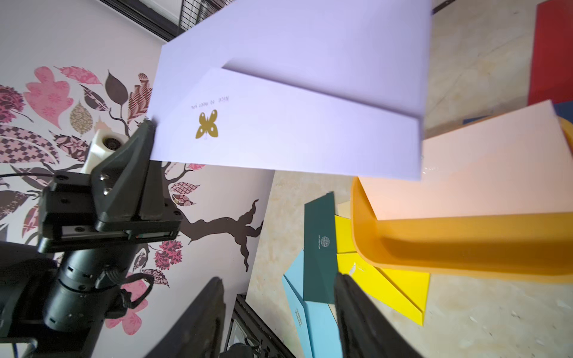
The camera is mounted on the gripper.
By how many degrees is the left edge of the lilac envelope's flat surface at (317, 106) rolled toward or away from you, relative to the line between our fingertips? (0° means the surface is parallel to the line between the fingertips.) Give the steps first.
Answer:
Normal (right, down, forward): [-0.54, -0.15, -0.83]
Line between the fingertips: [1.00, 0.01, 0.03]
Result: 34° away from me
